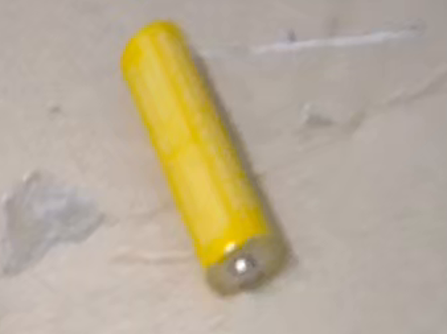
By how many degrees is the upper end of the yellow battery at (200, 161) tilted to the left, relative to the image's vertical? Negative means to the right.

22

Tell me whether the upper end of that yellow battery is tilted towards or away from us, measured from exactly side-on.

away

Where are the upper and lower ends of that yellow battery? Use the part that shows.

(145, 28) and (252, 287)

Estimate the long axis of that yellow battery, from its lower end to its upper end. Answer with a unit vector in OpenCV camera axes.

[-0.35, -0.68, 0.65]

